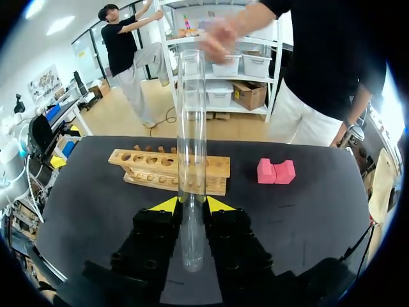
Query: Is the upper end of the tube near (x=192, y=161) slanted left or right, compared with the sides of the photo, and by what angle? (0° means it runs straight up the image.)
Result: 0°
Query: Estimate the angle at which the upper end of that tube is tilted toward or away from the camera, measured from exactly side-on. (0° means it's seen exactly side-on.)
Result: 0°
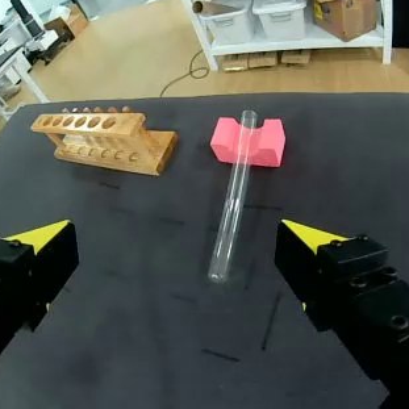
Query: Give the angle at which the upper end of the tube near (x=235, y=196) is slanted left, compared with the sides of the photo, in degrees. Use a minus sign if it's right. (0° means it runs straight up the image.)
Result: -11
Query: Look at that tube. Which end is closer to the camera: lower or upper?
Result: lower
